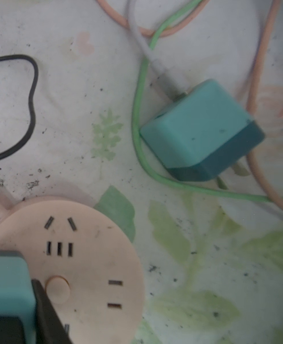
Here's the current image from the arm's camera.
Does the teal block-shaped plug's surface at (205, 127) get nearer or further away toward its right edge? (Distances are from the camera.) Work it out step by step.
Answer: Normal (right, down, forward): [0.45, -0.02, -0.89]
Result: Further away
